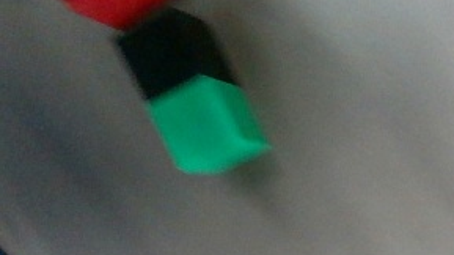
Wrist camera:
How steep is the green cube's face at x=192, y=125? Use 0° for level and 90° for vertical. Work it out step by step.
Normal (right, down, forward): [-0.43, 0.00, -0.90]
Up: [-0.45, -0.06, -0.89]
Result: 3 degrees

